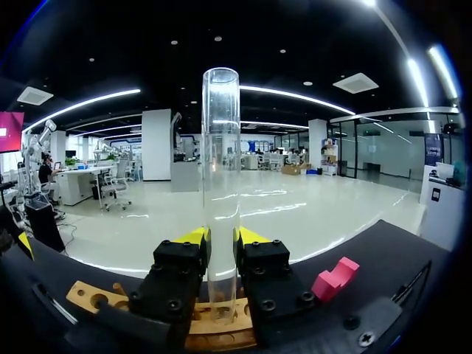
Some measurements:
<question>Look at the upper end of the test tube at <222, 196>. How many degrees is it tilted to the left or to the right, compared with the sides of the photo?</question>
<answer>0°</answer>
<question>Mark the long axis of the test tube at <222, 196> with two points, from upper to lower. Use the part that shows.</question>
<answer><223, 68> and <223, 322></answer>
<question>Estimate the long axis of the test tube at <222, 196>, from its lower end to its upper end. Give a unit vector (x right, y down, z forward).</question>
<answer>[0.01, -1.00, -0.06]</answer>
